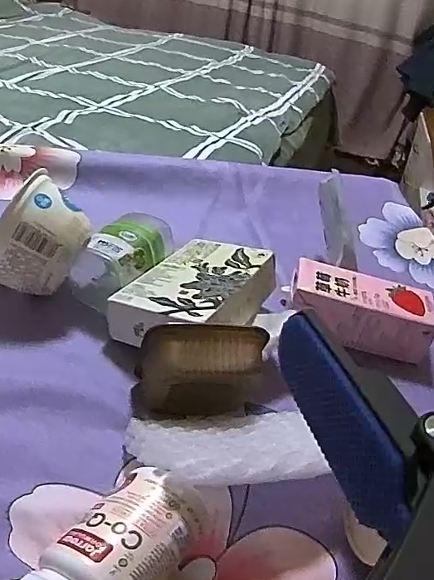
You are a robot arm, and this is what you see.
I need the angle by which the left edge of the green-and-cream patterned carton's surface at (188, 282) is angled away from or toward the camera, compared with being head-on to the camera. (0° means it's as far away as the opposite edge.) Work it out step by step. Normal (right, down, forward): (0.00, -0.89, -0.45)
Result: Away by 2 deg.
